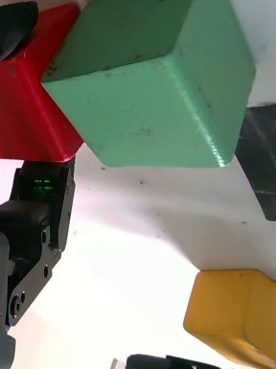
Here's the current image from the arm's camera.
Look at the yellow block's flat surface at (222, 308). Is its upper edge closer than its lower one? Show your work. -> Normal (right, down, forward): [-0.77, -0.46, -0.45]
Result: no
